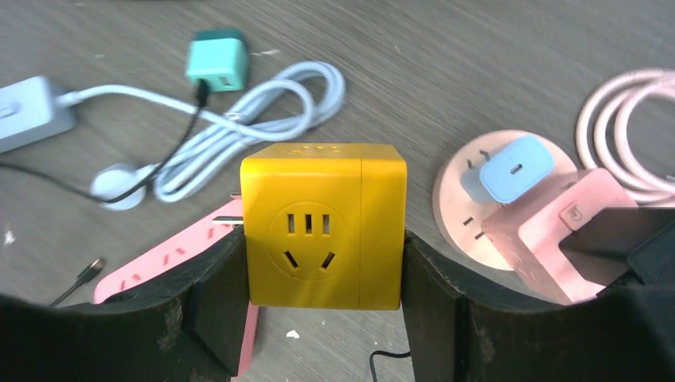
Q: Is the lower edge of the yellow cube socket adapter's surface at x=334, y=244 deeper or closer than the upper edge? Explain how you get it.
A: Normal (right, down, forward): x=-0.04, y=0.23, z=-0.97
Result: deeper
